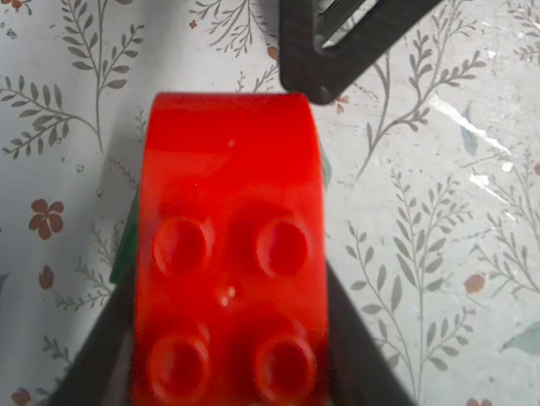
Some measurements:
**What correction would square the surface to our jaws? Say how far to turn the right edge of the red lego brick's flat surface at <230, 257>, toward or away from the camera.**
0°.

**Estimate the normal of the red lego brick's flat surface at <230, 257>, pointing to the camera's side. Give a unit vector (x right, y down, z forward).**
[0.10, 0.02, -1.00]

